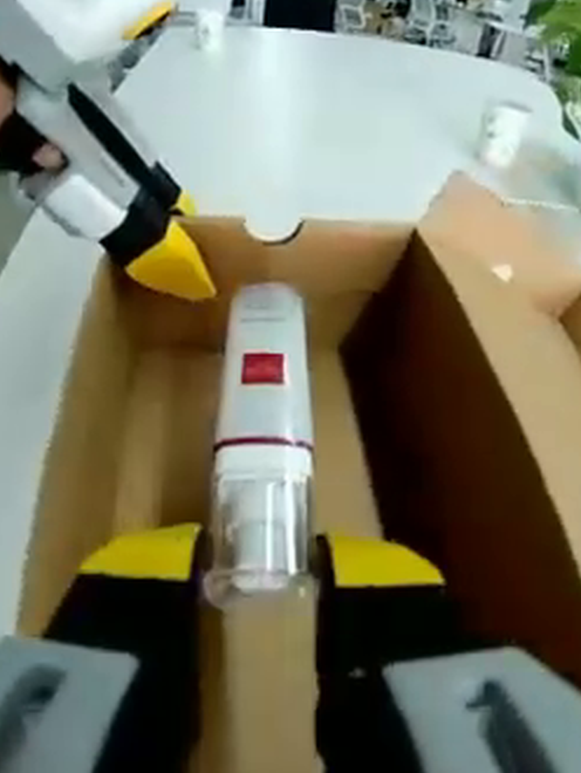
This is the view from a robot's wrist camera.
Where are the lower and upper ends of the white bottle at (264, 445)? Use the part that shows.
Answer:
(260, 606) and (268, 283)
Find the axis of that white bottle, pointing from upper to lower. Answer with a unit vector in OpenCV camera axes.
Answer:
(0.02, 0.77, -0.64)
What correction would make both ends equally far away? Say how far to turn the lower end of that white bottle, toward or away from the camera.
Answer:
Turn it 37 degrees away from the camera.
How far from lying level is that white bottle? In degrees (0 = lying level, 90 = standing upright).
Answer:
1 degree.
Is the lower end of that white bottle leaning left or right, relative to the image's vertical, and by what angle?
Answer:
1 degree left.
